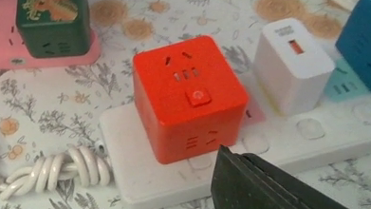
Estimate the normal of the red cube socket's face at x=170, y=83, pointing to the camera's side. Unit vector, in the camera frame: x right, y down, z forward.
[0.05, -0.50, -0.86]
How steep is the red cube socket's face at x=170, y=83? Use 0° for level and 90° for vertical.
2 deg
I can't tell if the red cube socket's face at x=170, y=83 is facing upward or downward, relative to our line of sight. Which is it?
upward
